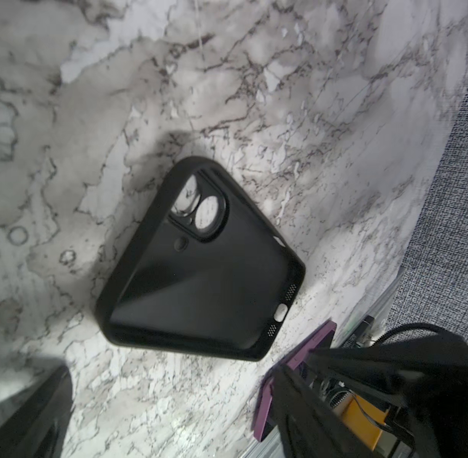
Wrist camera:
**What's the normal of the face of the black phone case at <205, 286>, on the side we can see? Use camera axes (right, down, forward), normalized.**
[0.76, 0.31, -0.58]

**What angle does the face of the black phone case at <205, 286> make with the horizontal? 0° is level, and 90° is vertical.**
1°

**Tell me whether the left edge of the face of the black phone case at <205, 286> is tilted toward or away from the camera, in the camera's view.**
toward

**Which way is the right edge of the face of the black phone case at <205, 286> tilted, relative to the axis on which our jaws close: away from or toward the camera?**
away

